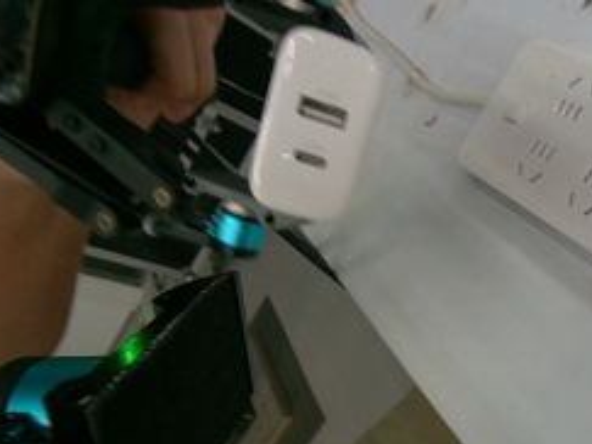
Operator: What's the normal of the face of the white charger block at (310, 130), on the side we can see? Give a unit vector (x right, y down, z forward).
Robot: [-0.08, 0.21, -0.97]
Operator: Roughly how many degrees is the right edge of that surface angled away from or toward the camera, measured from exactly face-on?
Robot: 3 deg toward.
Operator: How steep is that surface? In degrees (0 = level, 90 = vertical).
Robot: 63 deg.
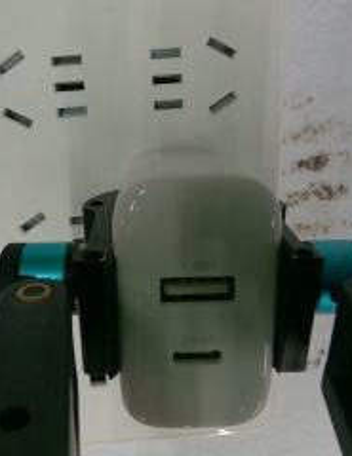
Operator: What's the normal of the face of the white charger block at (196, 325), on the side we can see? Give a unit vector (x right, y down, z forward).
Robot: [0.09, 0.20, -0.98]
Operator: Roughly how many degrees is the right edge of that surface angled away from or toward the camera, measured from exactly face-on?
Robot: 9 deg away.
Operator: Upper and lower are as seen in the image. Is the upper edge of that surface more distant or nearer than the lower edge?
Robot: Nearer.
